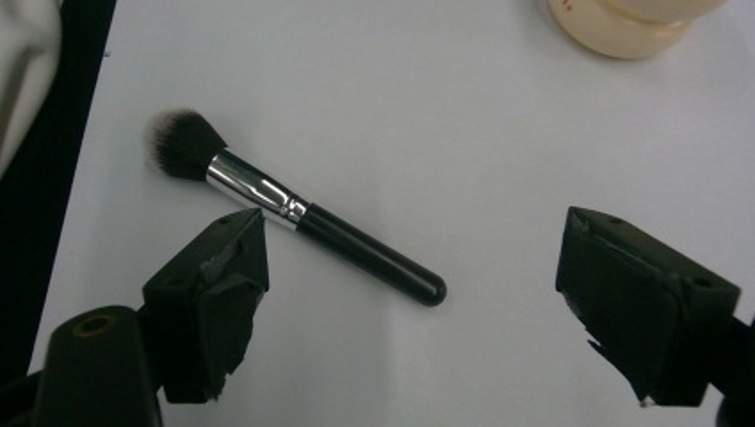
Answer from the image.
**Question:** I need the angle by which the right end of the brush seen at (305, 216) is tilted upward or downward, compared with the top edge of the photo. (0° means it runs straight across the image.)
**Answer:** 30° down.

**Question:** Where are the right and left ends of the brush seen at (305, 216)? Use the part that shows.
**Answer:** (444, 297) and (148, 125)

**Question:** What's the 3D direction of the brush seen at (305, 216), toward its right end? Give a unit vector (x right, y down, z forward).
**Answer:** [0.86, 0.50, 0.00]

